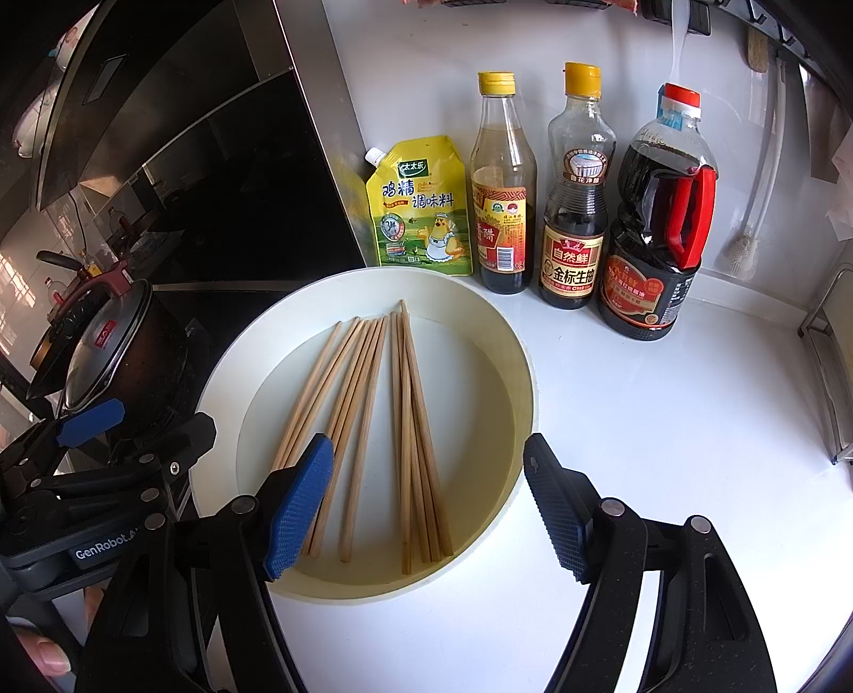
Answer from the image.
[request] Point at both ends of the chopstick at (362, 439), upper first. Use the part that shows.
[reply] (385, 316) and (345, 562)
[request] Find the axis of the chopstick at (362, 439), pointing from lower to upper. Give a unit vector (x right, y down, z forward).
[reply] [0.07, -0.79, 0.61]
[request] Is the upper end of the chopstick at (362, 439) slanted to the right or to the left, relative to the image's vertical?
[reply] Right.
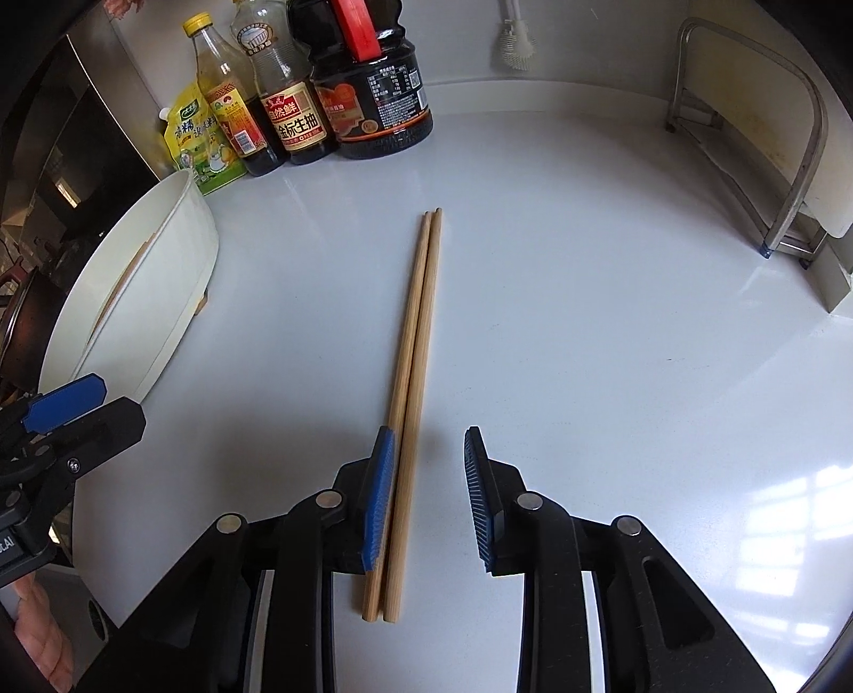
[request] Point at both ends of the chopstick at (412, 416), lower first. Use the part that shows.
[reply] (389, 622) and (438, 208)
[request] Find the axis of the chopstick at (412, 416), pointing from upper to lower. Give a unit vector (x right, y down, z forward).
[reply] [-0.10, 0.88, -0.46]
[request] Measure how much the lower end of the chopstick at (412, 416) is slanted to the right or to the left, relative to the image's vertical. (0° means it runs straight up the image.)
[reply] 7° left.
